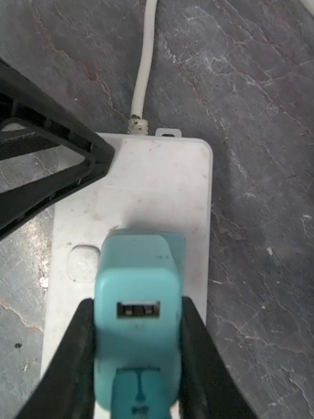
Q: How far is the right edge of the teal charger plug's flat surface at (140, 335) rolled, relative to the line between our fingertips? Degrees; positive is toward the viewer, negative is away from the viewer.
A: -2
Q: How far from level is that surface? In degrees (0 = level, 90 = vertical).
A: 7°
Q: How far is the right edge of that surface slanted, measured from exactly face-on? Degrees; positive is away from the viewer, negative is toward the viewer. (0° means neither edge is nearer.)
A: 4
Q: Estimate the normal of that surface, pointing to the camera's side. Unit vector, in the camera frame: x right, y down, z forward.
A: [0.12, 0.04, -0.99]
